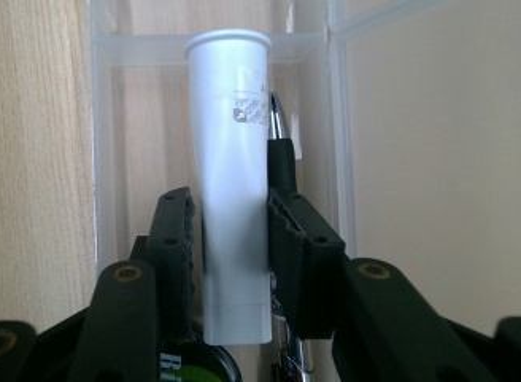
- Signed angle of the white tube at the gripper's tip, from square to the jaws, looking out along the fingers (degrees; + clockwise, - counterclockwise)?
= -4
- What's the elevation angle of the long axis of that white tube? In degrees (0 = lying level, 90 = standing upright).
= 7 degrees
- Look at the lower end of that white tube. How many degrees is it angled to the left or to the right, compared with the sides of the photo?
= right by 3 degrees
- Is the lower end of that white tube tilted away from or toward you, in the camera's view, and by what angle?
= away by 7 degrees
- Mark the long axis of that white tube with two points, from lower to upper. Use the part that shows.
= (242,344) and (228,30)
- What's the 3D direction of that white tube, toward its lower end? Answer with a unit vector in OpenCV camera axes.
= (0.04, 0.99, 0.12)
